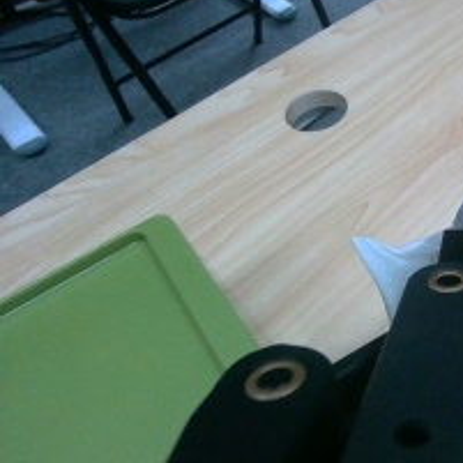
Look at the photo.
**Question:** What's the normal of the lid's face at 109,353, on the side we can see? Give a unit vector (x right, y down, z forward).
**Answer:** (-0.39, -0.57, -0.72)

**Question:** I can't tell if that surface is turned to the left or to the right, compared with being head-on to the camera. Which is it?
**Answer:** To the left.

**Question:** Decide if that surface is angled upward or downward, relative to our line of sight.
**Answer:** Upward.

